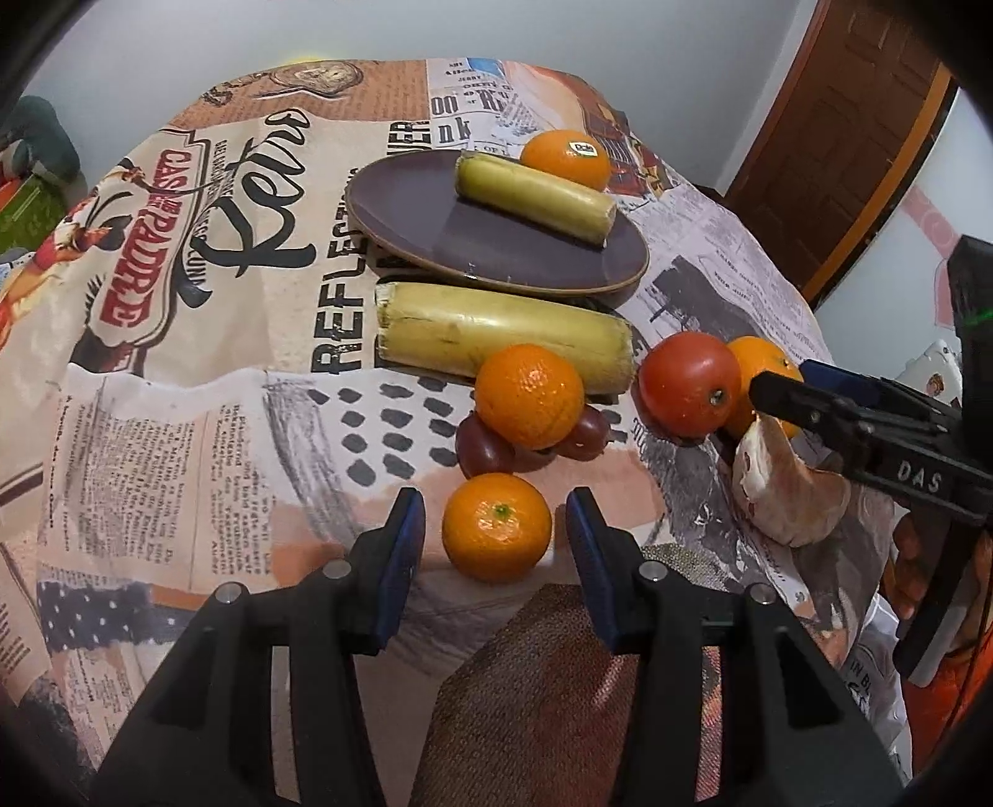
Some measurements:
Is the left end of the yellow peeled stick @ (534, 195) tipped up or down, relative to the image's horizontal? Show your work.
Ends: left (455, 168); right (611, 228)
Result: Up
